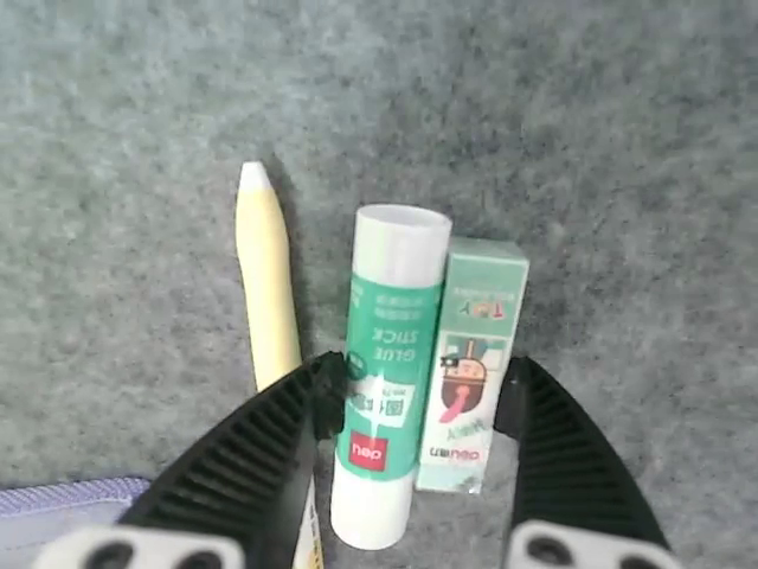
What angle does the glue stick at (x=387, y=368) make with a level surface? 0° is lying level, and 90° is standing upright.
1 deg
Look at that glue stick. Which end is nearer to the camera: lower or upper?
The upper end
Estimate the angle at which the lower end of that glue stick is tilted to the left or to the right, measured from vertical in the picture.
To the left by 6 deg
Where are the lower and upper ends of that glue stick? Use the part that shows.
(x=366, y=549) and (x=405, y=205)
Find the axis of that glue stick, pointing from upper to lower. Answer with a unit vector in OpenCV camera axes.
[-0.09, 0.93, 0.34]
